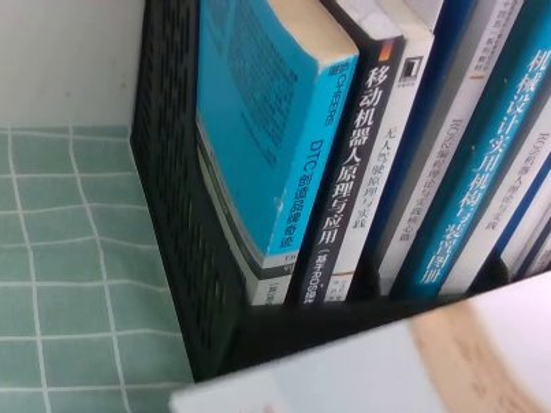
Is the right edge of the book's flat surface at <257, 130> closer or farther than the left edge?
closer
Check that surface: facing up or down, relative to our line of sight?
down
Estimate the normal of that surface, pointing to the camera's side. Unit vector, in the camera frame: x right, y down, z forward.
(-0.93, 0.12, -0.36)
